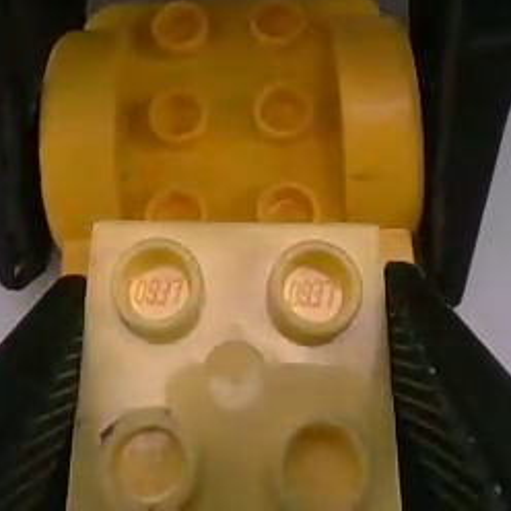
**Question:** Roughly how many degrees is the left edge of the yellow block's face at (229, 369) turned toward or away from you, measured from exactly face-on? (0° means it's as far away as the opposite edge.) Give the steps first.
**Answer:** Normal (right, down, forward): [0.00, -0.21, -0.98]
Result: 2° away

